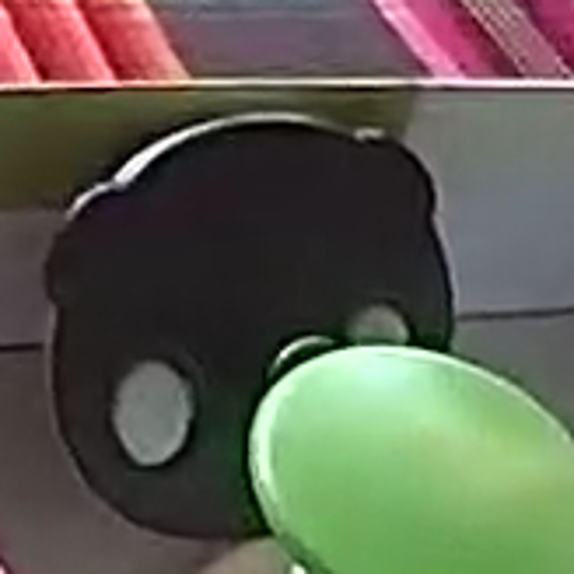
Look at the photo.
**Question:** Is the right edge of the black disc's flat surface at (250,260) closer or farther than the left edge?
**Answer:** farther

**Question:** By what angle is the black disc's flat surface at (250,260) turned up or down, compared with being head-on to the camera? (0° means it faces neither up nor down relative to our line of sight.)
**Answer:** 1 degree down

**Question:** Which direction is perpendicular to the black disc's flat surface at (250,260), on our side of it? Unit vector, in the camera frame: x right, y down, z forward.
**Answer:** (0.53, 0.02, -0.85)

